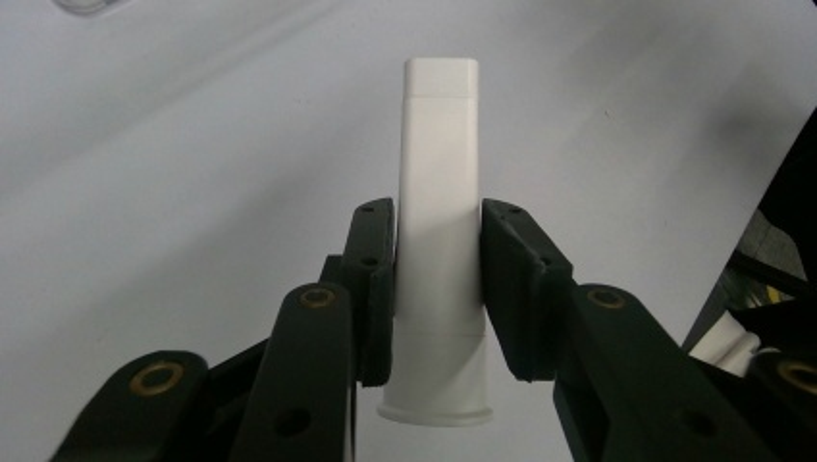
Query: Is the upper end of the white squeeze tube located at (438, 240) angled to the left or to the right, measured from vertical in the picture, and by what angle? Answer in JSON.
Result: {"direction": "right", "degrees": 1}
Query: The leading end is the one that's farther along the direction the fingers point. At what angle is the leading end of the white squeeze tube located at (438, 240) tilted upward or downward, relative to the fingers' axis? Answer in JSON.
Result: {"direction": "up", "degrees": 61}
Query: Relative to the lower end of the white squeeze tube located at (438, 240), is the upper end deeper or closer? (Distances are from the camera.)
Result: Deeper.
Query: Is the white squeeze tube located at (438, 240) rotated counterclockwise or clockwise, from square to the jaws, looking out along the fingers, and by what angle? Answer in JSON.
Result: {"direction": "CW", "degrees": 2}
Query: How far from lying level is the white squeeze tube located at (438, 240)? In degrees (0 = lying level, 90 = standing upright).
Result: 2°.
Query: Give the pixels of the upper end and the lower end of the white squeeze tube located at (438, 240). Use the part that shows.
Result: (441, 58) and (434, 425)
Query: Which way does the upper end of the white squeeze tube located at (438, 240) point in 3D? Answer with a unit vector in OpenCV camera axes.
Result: x=0.03, y=-0.98, z=0.18
